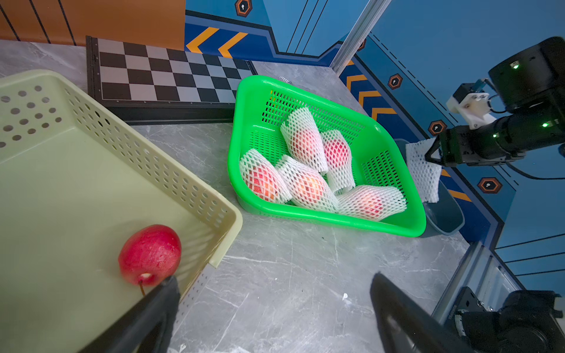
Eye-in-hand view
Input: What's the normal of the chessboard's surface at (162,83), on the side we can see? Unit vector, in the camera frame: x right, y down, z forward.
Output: (0.41, -0.51, -0.76)
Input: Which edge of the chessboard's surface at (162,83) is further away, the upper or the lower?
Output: The upper edge
